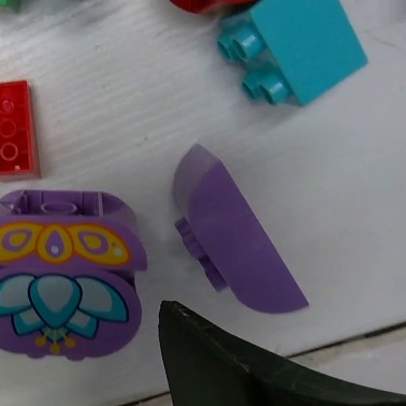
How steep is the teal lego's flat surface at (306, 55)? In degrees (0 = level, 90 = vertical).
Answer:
1°
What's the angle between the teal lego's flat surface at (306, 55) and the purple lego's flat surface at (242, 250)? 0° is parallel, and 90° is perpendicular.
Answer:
1°
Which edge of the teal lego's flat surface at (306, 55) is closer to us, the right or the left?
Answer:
the left edge
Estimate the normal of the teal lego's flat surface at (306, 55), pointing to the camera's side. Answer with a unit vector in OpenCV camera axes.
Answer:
(0.22, 0.31, -0.92)
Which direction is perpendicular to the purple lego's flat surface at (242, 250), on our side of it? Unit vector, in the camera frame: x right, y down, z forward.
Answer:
(0.23, 0.29, -0.93)
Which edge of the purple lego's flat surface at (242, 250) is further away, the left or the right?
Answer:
the right edge
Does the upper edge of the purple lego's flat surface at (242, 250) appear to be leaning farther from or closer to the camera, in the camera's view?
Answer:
closer to the camera
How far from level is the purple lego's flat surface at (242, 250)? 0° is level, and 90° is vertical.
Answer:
0°
